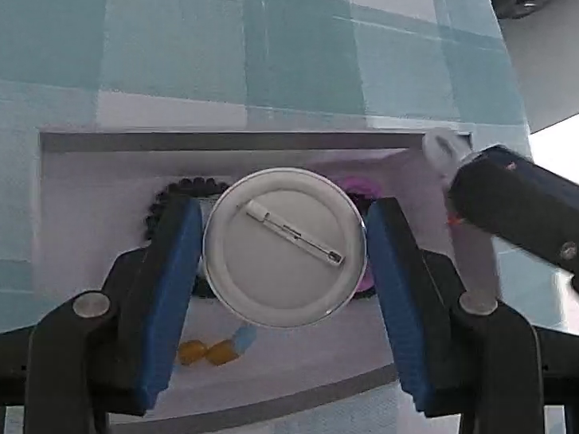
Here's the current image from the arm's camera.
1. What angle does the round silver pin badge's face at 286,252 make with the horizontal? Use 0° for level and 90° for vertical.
24°
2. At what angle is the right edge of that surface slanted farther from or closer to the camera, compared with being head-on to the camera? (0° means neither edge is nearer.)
farther from the camera by 3°
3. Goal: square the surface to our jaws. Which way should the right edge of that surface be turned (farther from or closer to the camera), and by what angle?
turn it closer to the camera by 2°
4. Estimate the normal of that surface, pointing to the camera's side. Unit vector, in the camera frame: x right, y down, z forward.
[0.06, -0.08, -0.99]
